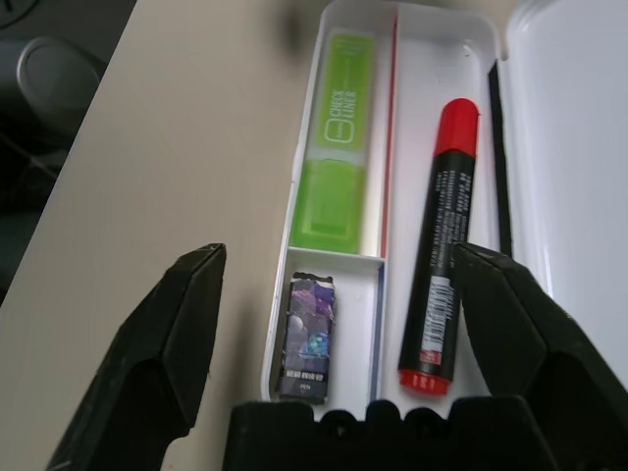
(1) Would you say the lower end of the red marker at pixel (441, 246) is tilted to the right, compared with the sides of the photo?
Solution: No.
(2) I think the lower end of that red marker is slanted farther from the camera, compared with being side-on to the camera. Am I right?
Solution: No.
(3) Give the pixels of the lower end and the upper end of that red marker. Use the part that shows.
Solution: (418, 393) and (463, 98)
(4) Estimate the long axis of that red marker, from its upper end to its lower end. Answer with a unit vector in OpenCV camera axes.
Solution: x=-0.26, y=0.90, z=-0.35
